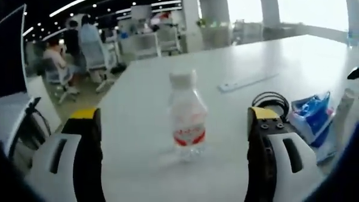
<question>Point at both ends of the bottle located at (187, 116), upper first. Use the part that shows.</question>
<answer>(181, 71) and (192, 160)</answer>
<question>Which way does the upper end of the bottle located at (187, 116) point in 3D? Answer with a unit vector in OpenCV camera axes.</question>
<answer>x=-0.13, y=-0.90, z=-0.40</answer>
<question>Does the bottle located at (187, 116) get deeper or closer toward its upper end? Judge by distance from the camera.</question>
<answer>Closer.</answer>
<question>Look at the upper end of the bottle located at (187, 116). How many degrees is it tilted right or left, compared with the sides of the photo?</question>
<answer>Left by 7°.</answer>
